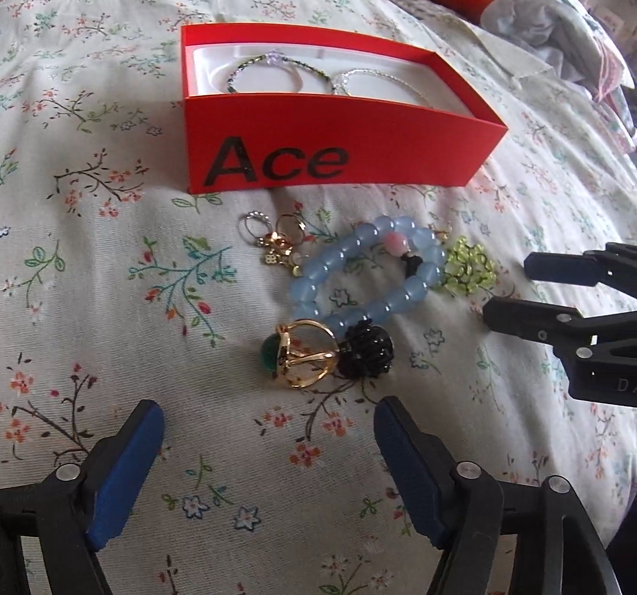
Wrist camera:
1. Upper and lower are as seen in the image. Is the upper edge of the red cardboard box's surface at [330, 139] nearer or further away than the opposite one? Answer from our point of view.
nearer
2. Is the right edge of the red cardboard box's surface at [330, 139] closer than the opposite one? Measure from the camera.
no
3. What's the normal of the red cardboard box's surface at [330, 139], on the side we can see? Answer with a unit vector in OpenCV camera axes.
(0.25, 0.90, -0.35)
